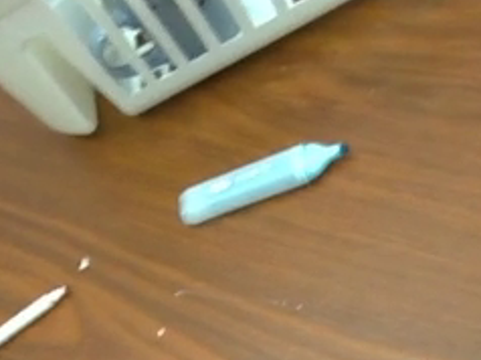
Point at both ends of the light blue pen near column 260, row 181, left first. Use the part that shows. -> column 178, row 212 and column 347, row 149
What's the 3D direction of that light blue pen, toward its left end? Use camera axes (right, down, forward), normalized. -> [-0.92, 0.32, 0.25]
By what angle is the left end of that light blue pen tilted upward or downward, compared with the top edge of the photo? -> downward by 21 degrees
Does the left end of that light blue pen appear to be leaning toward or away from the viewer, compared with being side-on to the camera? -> away from the viewer
